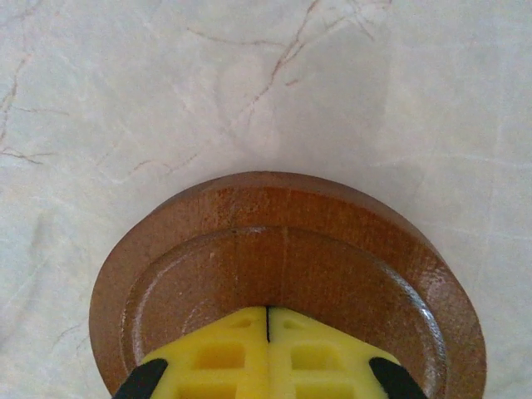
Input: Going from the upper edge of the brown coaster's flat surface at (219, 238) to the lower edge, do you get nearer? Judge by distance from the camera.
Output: No
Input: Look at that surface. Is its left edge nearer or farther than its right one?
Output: Farther
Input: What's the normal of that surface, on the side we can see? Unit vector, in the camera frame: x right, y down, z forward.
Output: x=-0.11, y=0.38, z=-0.92
